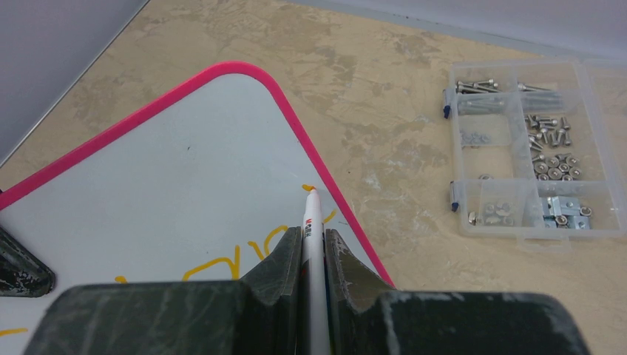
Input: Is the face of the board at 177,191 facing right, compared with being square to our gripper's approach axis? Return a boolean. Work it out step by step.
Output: Normal (right, down, forward): [0.28, 0.31, -0.91]
Fingers: [0.01, -0.72, 0.70]
Result: true
